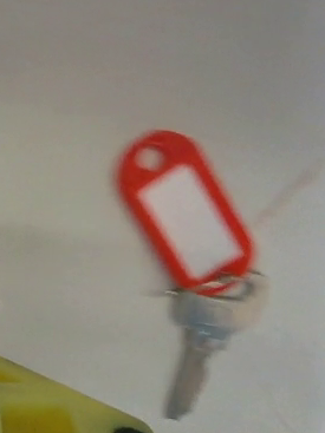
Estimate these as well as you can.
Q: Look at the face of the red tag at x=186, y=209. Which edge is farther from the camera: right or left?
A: right
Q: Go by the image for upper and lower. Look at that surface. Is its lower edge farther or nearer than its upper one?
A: farther
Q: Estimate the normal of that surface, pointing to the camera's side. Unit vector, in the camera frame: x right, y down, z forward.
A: x=0.41, y=0.29, z=-0.86
